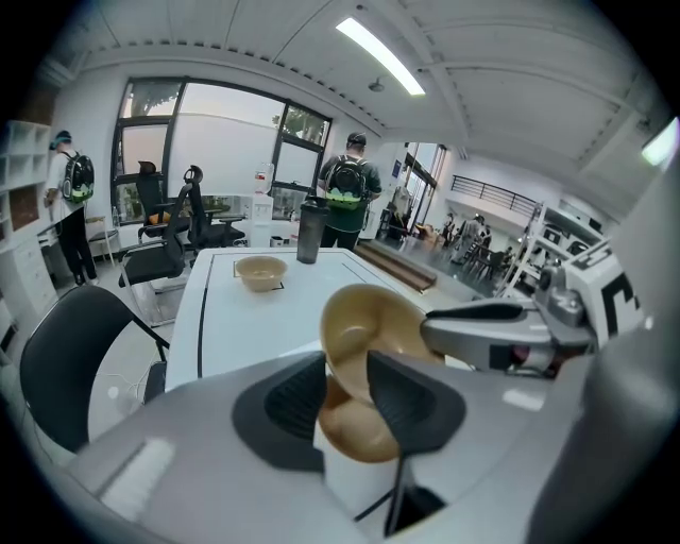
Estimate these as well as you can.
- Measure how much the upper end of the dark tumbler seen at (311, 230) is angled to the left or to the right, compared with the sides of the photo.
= To the right by 10 deg
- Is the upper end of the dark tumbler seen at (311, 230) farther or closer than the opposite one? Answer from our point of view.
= Closer
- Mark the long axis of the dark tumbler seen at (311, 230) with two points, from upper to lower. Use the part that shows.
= (317, 197) and (305, 263)
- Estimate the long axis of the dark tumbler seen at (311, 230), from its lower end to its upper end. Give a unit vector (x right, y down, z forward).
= [0.23, -0.85, -0.47]
